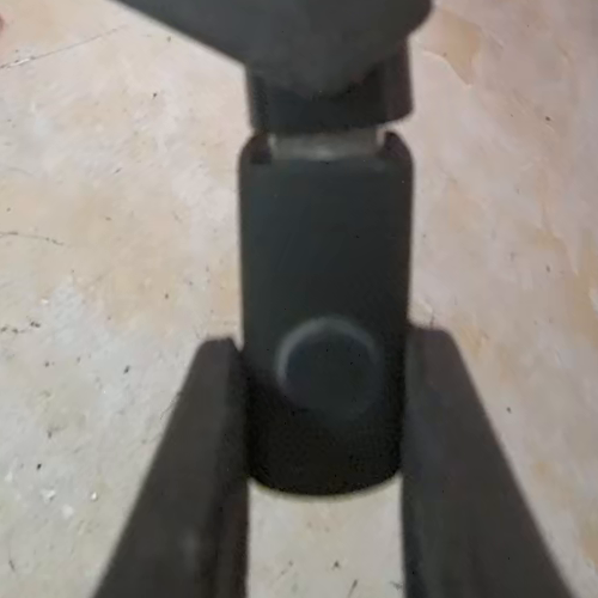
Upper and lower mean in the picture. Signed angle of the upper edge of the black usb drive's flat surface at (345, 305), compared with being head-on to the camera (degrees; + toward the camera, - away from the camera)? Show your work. Normal (right, down, forward): (0.03, 0.52, -0.85)
Result: 32
